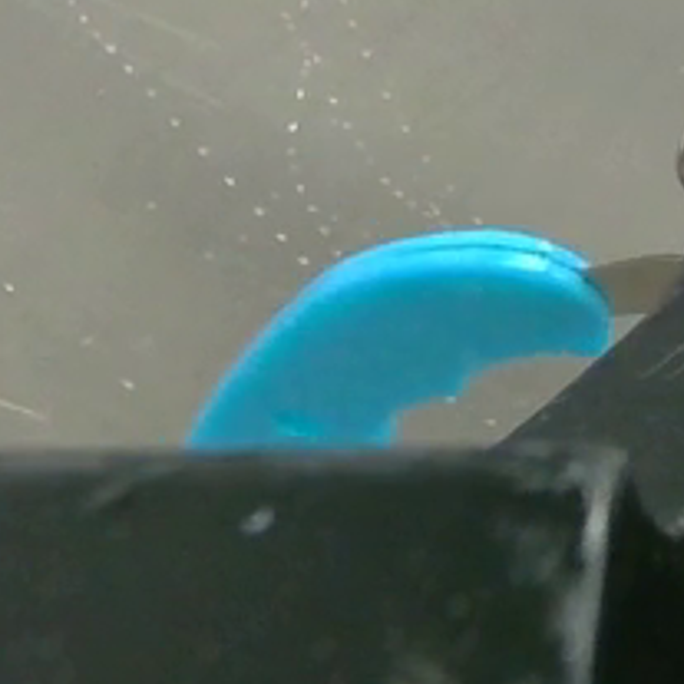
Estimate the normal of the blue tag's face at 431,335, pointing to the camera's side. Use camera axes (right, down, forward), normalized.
[-0.33, 0.67, -0.66]
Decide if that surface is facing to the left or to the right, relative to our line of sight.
left
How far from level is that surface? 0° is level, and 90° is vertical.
78°
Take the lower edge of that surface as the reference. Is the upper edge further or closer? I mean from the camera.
closer
